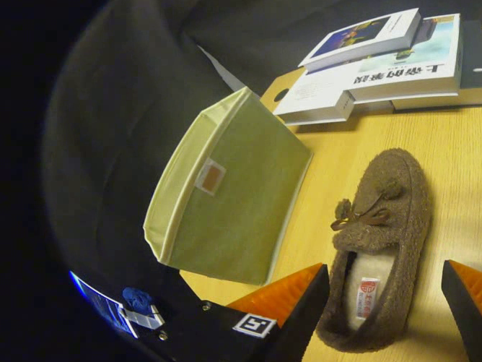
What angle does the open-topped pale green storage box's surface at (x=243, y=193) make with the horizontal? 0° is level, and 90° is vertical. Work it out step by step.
Normal (right, down, forward): [0.53, 0.05, -0.85]
Up: [-0.79, -0.42, -0.44]
Result: 86 deg

